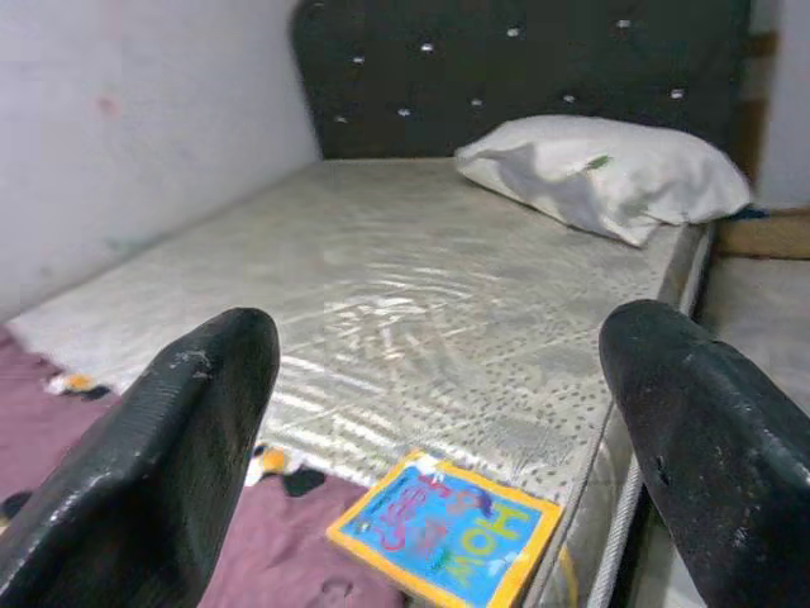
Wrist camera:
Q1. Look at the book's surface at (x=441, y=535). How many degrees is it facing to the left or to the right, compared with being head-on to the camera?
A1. 0 degrees

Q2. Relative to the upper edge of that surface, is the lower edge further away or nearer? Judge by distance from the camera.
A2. nearer

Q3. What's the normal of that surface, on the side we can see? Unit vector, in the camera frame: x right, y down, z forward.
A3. x=-0.03, y=-0.94, z=-0.33

